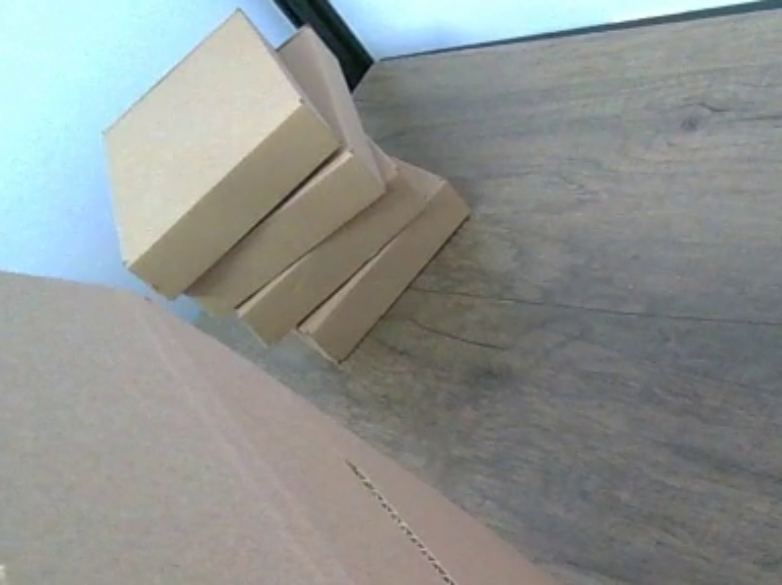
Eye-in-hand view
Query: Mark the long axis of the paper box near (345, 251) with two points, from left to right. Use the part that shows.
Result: (252, 329) and (438, 175)
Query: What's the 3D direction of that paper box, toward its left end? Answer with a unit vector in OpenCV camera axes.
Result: x=-0.77, y=0.64, z=0.01
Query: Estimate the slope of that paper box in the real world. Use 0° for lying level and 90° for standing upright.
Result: 4 degrees
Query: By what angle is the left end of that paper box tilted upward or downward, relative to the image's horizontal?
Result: 40 degrees downward
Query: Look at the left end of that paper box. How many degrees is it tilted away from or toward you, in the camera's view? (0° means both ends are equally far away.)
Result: 1 degree away from me
